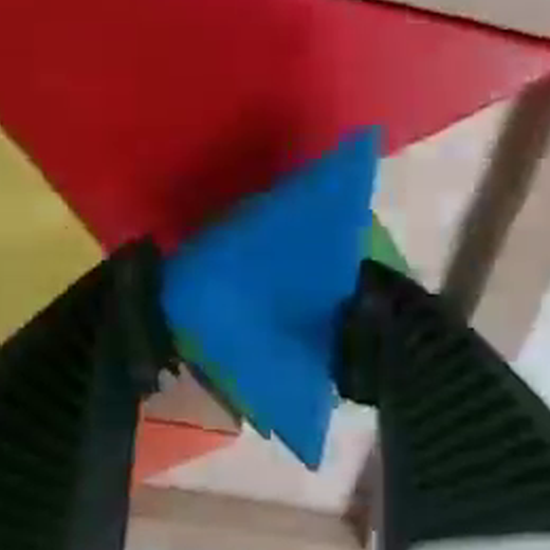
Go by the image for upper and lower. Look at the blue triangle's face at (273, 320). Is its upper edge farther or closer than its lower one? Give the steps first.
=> Normal (right, down, forward): (-0.02, 0.37, -0.93)
Result: closer
